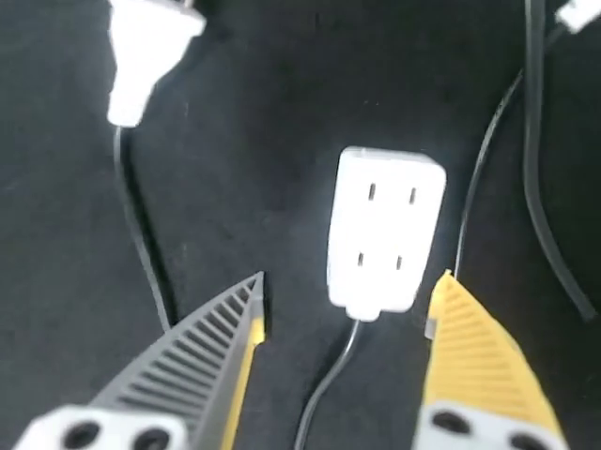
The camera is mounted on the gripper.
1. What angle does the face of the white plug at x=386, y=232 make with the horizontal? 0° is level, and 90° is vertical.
1 deg
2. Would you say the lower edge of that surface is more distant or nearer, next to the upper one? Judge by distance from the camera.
More distant
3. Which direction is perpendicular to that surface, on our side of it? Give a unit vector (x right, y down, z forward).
x=-0.04, y=0.39, z=-0.92
